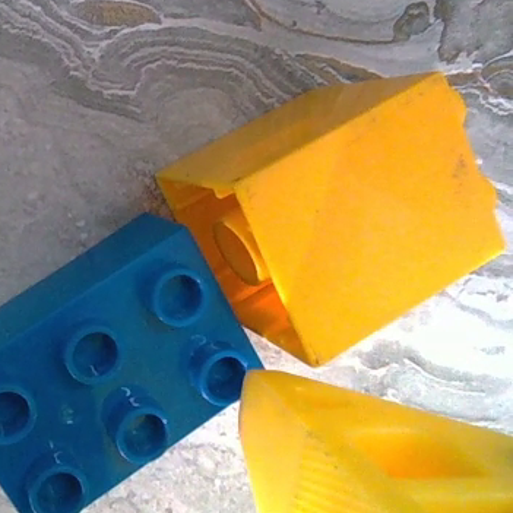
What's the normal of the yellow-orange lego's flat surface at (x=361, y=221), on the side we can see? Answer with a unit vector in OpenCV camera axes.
[0.50, 0.17, -0.85]
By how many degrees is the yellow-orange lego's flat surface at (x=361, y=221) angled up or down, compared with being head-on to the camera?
9° down
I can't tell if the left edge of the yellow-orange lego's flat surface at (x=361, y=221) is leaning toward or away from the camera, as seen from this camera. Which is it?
toward
